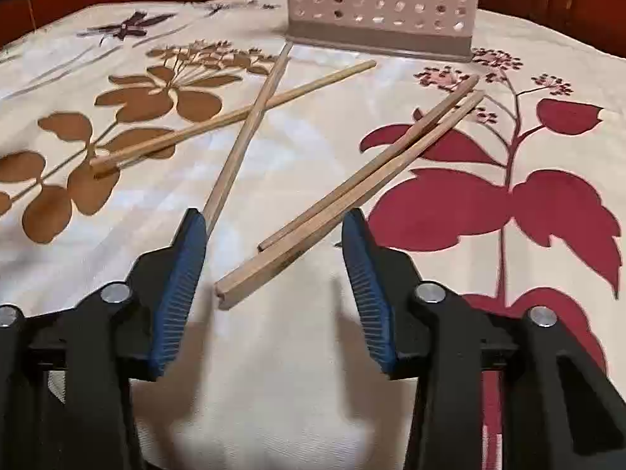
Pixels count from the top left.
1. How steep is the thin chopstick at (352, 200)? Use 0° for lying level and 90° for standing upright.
0°.
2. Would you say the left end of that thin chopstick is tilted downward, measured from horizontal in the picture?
Yes.
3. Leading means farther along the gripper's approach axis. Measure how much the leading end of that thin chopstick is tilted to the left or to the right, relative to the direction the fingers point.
Right by 50°.
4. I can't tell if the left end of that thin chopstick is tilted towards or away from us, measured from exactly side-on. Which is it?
Towards.
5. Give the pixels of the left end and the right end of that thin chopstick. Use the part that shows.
(214, 298) and (482, 90)
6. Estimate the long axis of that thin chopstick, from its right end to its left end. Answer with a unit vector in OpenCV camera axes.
(-0.70, 0.53, -0.48)
